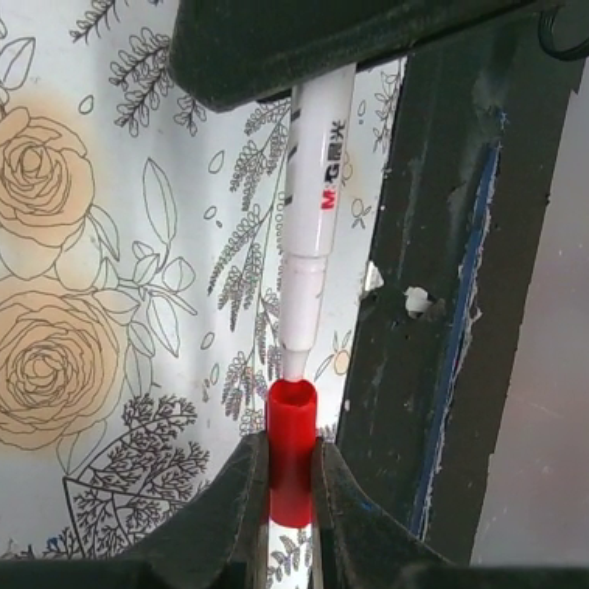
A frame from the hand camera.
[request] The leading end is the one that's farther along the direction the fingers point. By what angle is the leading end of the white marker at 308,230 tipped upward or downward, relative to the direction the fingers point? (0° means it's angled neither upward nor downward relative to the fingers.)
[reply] 74° upward
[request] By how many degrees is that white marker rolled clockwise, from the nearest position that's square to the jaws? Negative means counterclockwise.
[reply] 5
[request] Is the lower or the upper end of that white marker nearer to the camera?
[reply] The upper end
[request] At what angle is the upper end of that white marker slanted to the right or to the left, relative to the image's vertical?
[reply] 6° to the right
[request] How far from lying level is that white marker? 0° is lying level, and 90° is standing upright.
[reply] 17°
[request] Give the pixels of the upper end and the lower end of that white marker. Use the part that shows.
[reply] 326,62 and 292,380
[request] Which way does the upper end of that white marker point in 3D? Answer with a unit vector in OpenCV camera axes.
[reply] (0.09, -0.89, -0.45)
